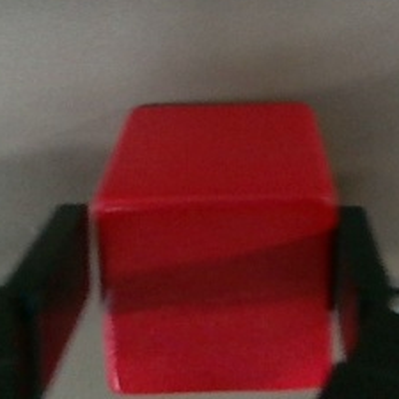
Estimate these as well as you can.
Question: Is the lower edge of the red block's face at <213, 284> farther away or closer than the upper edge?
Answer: Farther away.

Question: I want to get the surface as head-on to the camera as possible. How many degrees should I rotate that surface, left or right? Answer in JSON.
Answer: {"turn": "right", "degrees": 2}

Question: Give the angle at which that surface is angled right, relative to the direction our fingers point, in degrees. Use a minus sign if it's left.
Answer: 1

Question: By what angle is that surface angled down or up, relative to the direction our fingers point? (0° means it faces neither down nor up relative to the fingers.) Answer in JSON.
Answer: {"direction": "down", "degrees": 9}

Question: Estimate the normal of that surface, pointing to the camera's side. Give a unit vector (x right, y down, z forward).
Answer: x=-0.04, y=0.52, z=-0.85

